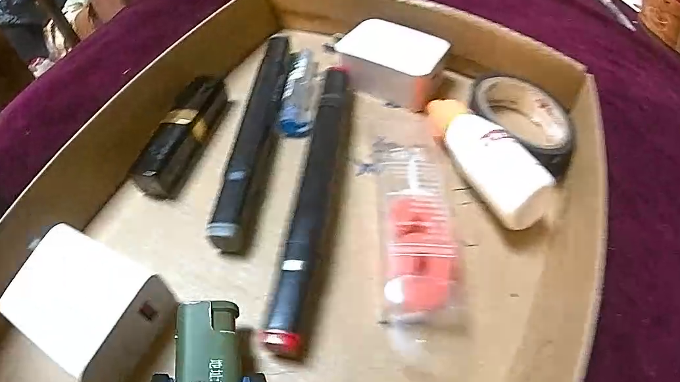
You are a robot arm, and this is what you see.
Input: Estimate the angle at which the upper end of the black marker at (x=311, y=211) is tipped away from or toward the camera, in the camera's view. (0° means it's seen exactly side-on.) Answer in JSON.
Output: {"direction": "away", "degrees": 41}
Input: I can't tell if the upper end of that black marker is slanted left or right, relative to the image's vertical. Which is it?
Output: right
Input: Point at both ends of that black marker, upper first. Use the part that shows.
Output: (x=341, y=68) and (x=273, y=353)
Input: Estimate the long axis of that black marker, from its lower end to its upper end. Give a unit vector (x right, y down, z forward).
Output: [0.15, -0.76, 0.63]
